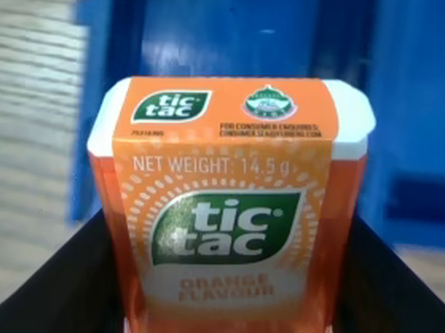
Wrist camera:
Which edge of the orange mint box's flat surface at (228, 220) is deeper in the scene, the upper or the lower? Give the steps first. Normal (right, down, forward): [0.00, 0.64, -0.77]
Result: lower
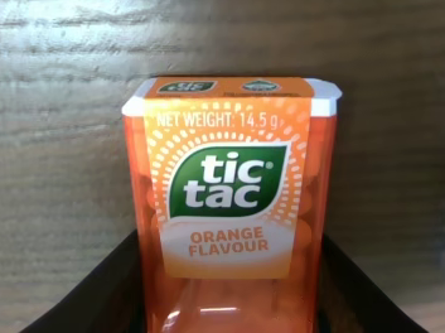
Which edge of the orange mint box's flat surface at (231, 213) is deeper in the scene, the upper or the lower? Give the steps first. Normal (right, down, forward): [0.02, 0.37, -0.93]
Result: lower
